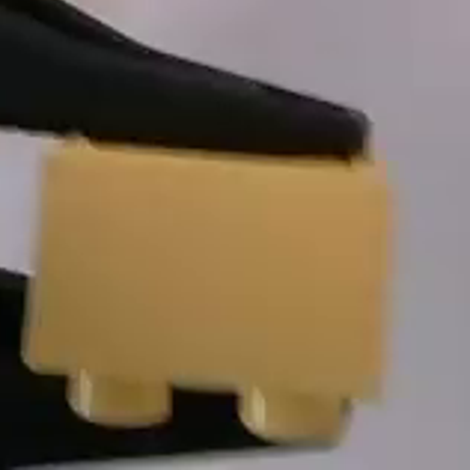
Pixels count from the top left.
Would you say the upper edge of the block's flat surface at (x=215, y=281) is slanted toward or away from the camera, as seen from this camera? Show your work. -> Normal (right, down, forward): (0.04, 0.15, -0.99)
Result: Toward
